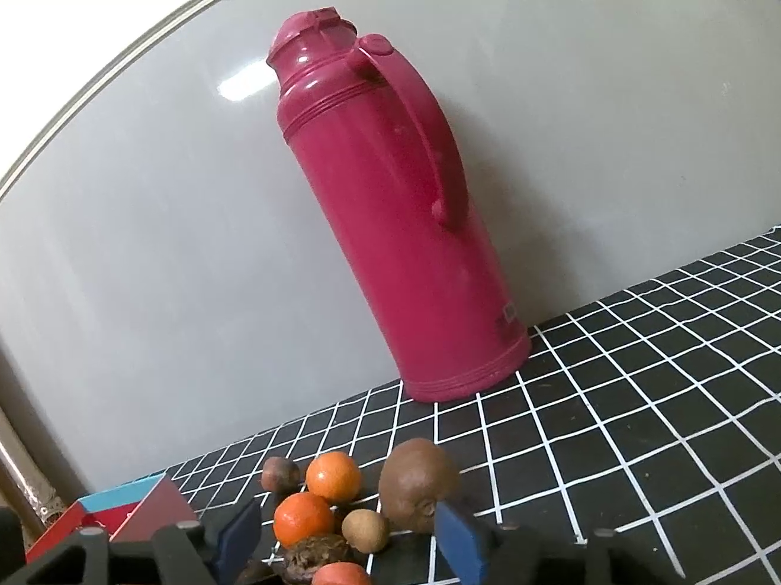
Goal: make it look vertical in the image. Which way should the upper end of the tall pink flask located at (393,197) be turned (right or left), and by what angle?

turn it 25 degrees right

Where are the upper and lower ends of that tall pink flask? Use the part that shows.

(296,13) and (472,393)

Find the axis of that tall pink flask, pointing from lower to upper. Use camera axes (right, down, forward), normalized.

x=-0.39, y=-0.91, z=-0.16

